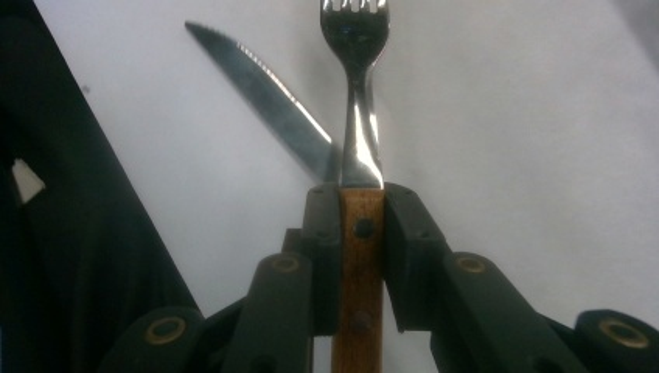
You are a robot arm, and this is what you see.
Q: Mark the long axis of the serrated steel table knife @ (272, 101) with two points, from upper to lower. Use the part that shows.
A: (193, 14) and (339, 175)
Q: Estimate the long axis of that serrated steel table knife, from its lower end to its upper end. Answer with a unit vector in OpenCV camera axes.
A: [-0.67, -0.74, 0.04]
